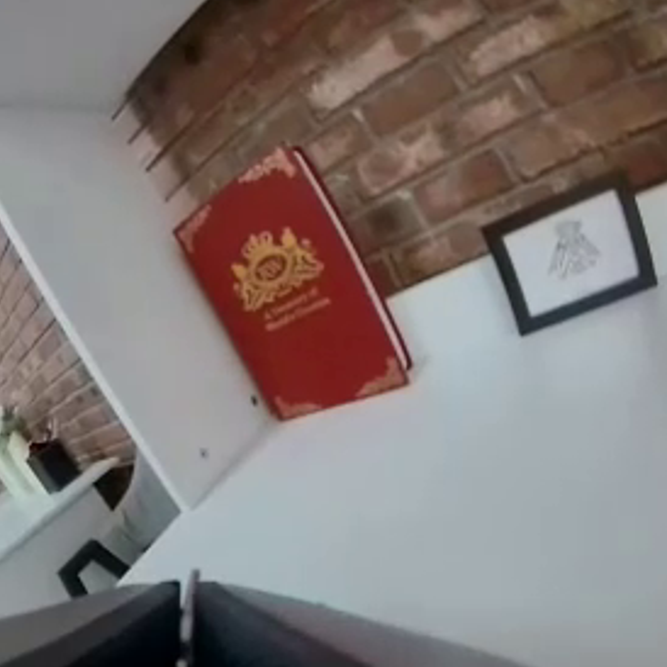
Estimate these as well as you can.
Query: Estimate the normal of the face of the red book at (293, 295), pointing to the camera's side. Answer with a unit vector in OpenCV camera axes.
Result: x=-0.27, y=0.31, z=-0.91
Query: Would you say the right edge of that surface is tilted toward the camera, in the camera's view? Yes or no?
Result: Yes.
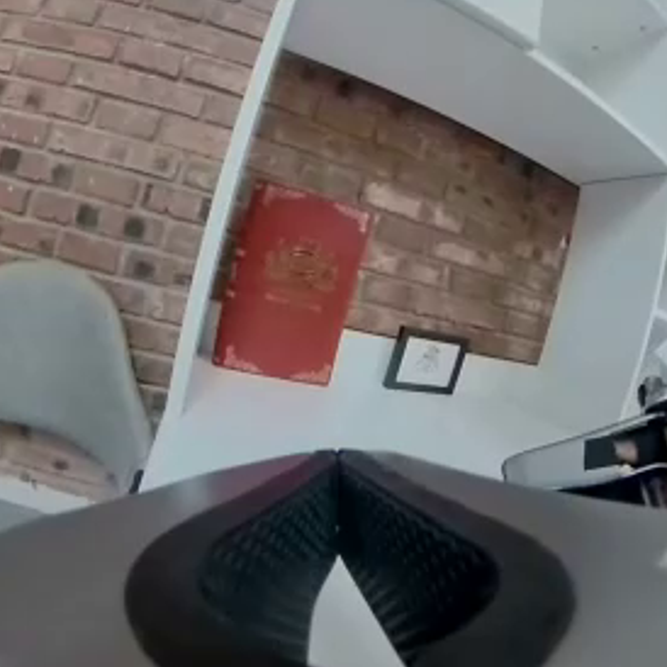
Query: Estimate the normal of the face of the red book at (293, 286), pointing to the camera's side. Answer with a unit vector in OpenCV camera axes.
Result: x=0.26, y=0.23, z=-0.94
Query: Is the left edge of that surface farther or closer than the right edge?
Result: Closer.
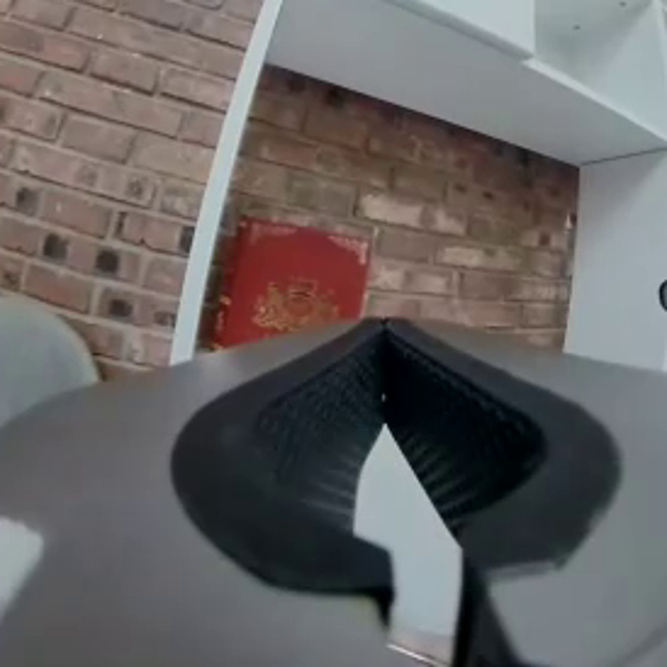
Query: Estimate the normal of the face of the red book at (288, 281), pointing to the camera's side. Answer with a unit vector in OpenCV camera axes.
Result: x=0.27, y=0.30, z=-0.91
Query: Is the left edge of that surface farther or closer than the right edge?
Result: Closer.
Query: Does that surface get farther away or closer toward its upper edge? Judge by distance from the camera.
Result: Closer.
